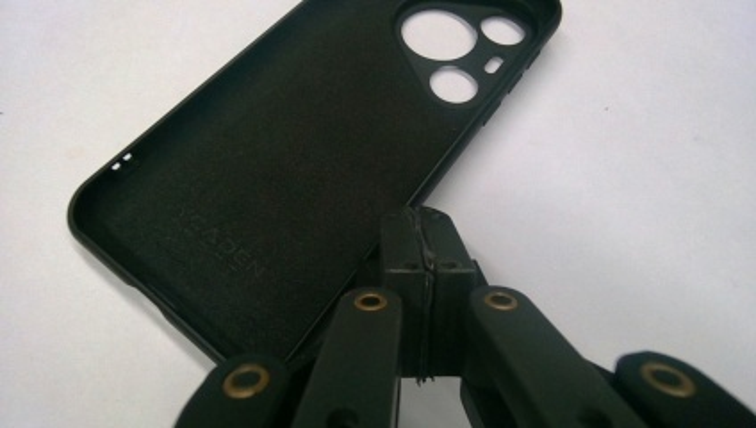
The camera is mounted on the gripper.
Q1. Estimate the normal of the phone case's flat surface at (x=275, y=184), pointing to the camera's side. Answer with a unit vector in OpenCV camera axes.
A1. (0.08, -0.38, -0.92)

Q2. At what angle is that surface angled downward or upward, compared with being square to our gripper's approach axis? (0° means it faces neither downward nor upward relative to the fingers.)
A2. Up by 40°

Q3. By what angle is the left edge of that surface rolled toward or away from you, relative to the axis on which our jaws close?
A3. Toward by 4°

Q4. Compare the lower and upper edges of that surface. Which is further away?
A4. Upper

